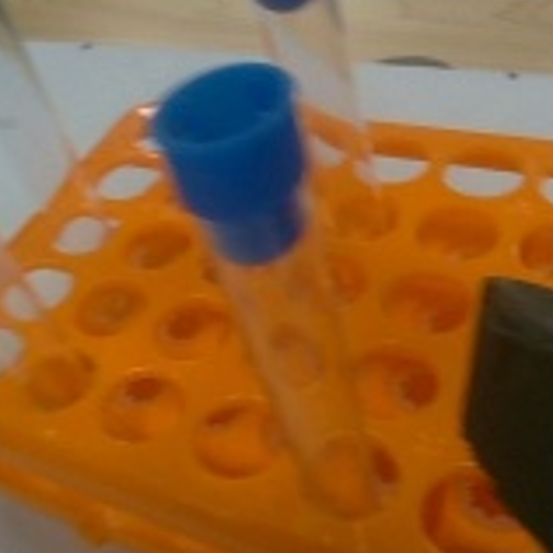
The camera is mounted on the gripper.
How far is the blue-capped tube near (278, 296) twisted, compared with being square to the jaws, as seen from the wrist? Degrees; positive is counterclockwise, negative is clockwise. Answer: 21
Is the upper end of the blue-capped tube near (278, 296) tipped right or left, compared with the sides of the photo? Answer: Left.
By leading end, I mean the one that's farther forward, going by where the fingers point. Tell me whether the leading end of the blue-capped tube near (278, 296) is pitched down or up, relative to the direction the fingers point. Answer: Down.
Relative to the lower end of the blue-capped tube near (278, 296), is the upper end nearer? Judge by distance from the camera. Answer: Yes.
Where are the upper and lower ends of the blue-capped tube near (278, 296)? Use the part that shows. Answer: (207, 72) and (348, 518)
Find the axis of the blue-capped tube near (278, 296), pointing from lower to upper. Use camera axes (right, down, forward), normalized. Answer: x=-0.21, y=-0.67, z=-0.71
